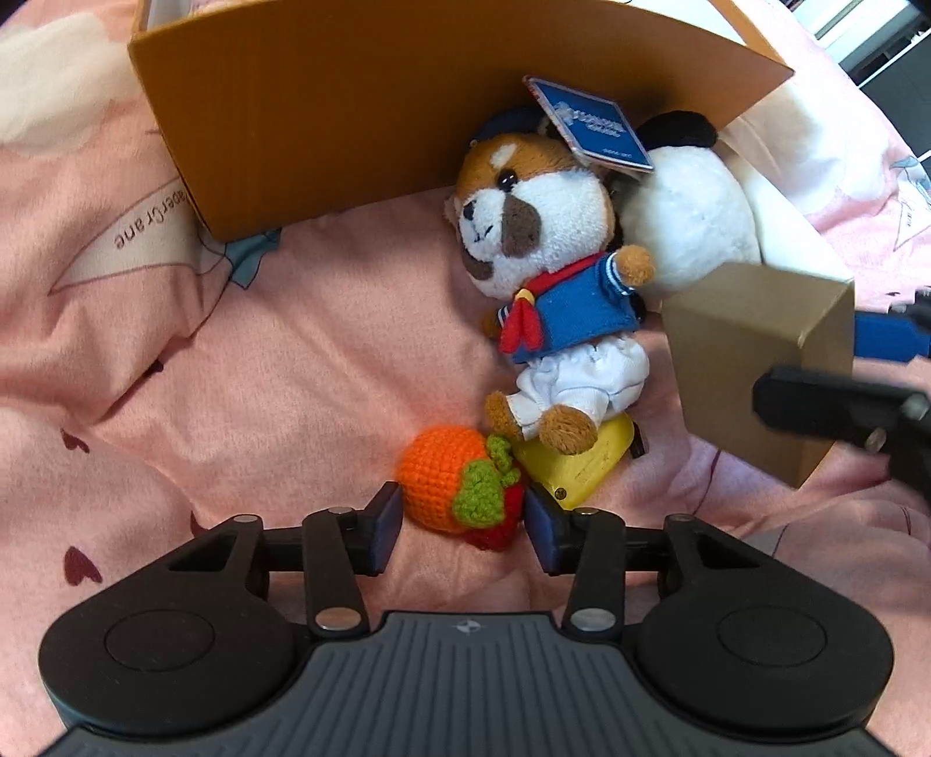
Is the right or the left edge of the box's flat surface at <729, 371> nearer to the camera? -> Right.
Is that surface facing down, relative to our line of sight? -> Yes.
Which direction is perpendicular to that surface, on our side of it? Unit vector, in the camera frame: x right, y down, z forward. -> [-0.83, 0.50, -0.24]
